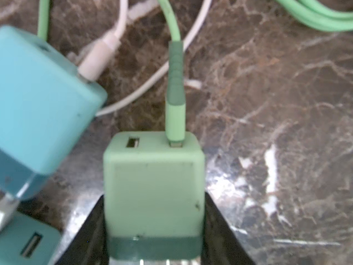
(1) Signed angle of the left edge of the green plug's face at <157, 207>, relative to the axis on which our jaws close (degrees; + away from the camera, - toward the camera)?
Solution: 0
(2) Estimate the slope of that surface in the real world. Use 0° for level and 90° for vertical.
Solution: 5°
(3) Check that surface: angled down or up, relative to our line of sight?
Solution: down
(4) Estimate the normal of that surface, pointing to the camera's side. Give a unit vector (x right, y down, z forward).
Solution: (0.12, 0.28, -0.95)
